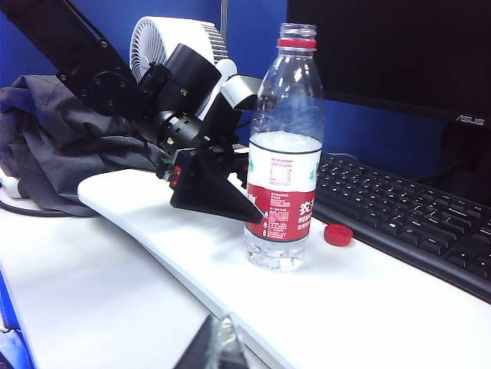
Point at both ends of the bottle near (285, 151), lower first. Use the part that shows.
(277, 269) and (294, 23)
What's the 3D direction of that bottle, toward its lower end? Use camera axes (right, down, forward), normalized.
(-0.03, 0.95, 0.32)
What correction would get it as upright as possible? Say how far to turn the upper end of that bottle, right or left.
Turn it 2° right
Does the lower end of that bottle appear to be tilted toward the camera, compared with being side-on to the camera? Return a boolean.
False
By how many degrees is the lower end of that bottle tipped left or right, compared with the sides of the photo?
4° left
